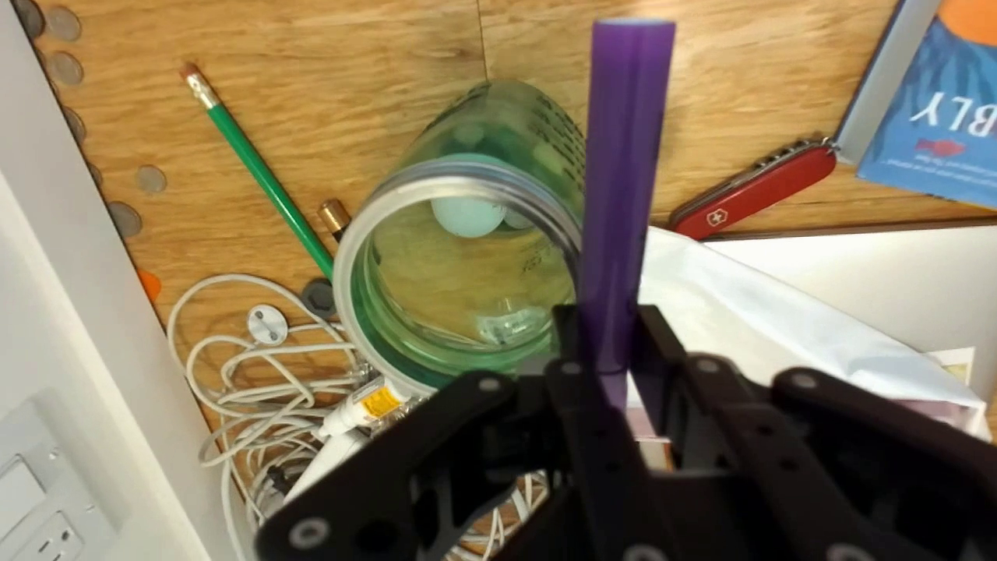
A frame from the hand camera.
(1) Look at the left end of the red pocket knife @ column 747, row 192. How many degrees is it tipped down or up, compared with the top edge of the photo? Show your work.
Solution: Ends: left column 671, row 234; right column 833, row 145
Result: 29 degrees down
